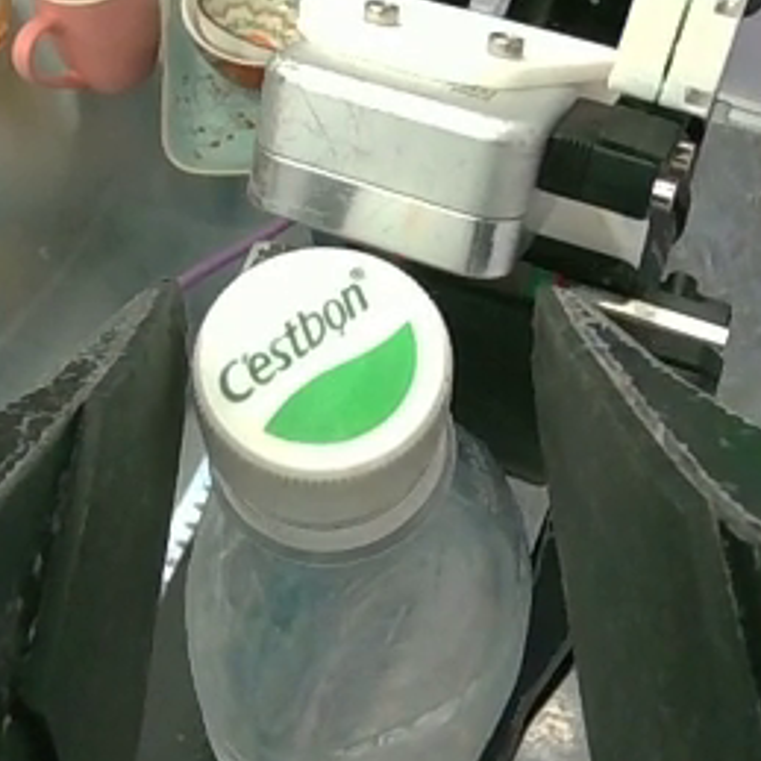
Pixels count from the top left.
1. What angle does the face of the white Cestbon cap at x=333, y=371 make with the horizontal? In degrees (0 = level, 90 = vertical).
3 deg
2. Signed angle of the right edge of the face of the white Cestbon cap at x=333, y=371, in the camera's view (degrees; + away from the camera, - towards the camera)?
-3
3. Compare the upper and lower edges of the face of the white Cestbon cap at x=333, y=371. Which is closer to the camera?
the lower edge
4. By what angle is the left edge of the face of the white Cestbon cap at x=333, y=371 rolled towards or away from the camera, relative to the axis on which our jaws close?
away from the camera by 1 deg
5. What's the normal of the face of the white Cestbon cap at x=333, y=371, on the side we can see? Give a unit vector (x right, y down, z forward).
(-0.01, -0.47, -0.88)
